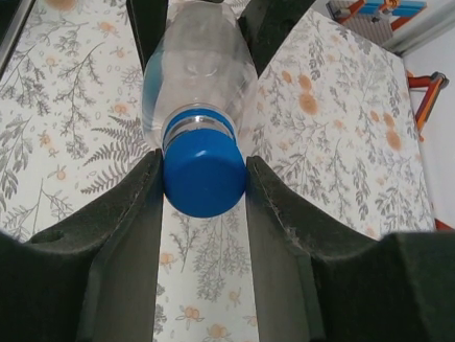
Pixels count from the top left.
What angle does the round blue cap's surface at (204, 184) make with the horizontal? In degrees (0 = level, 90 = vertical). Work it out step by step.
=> Normal (right, down, forward): (0.10, 0.57, -0.82)
Up: (0.52, -0.31, -0.79)
Result: 58°
